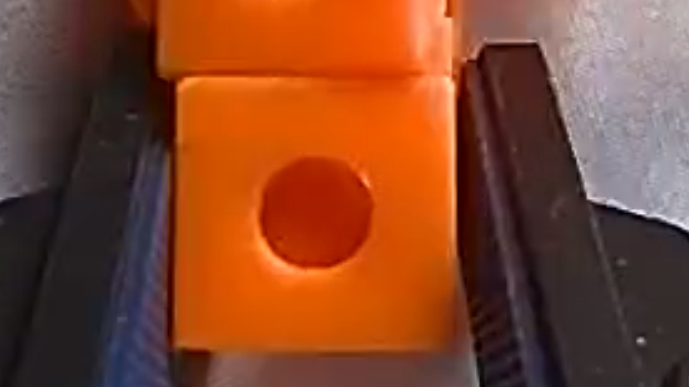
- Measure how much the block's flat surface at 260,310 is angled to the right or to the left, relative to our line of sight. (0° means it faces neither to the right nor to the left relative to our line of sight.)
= 1 degree right.
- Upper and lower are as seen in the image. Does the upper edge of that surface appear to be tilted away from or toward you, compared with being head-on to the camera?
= Toward.
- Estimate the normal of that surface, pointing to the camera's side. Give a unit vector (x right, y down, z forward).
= (0.07, 0.12, -0.99)
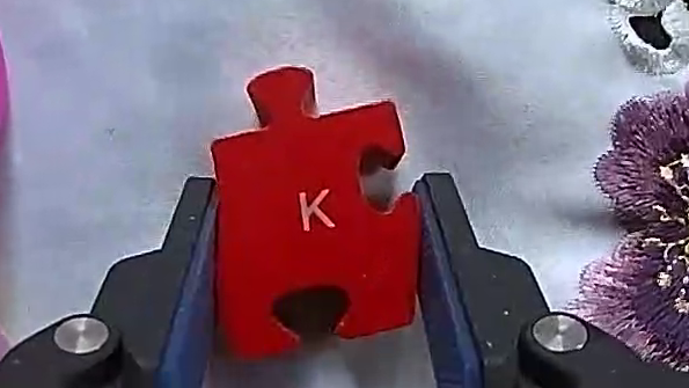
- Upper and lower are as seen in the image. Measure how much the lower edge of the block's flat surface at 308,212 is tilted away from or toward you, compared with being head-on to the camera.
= 7 degrees toward.
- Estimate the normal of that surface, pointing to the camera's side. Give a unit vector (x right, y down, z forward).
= (0.07, -0.15, -0.99)
